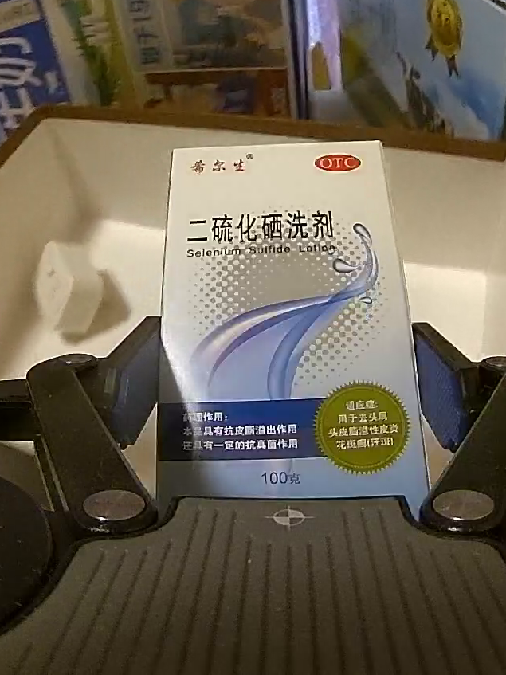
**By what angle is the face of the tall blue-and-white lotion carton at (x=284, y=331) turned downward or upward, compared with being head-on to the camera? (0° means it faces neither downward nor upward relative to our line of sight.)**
Up by 22°.

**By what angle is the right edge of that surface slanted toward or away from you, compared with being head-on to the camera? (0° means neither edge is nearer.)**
Toward by 1°.

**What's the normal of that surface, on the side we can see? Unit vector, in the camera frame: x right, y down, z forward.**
(-0.07, -0.37, -0.93)

